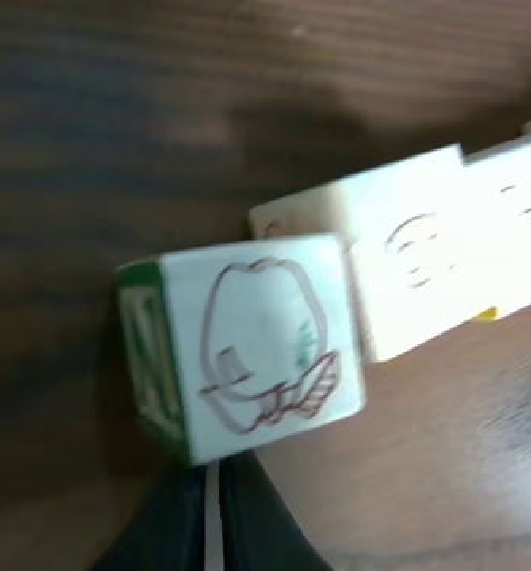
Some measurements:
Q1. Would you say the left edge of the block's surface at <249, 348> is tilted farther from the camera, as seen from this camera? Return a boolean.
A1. False

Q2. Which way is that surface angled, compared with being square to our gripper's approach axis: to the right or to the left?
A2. Right.

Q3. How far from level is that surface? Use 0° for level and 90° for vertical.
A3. 2°.

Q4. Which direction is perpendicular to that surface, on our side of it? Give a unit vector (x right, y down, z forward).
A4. (0.46, -0.02, -0.89)

